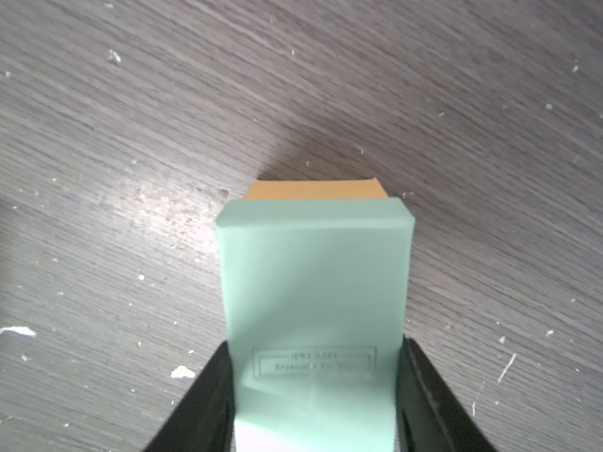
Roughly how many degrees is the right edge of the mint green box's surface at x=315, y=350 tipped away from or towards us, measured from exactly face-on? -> 2 degrees towards
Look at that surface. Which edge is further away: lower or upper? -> lower
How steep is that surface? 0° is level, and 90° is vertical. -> 5 degrees
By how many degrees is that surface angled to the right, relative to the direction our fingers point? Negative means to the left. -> 0
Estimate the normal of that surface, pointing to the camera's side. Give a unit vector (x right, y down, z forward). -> (-0.07, 0.33, -0.94)
